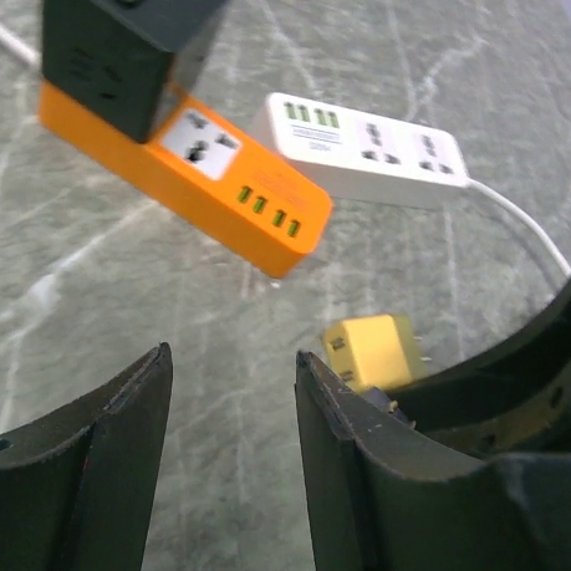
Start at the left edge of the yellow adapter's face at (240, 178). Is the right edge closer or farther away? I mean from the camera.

farther away

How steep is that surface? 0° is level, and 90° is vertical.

1°

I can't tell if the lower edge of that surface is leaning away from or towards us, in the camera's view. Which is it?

towards us

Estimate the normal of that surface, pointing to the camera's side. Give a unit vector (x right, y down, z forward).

(0.48, -0.38, -0.79)

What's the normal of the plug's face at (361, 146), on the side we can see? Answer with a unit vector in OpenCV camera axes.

(0.48, -0.38, -0.79)

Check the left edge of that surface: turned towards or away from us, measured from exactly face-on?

towards us

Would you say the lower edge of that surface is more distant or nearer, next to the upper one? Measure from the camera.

nearer

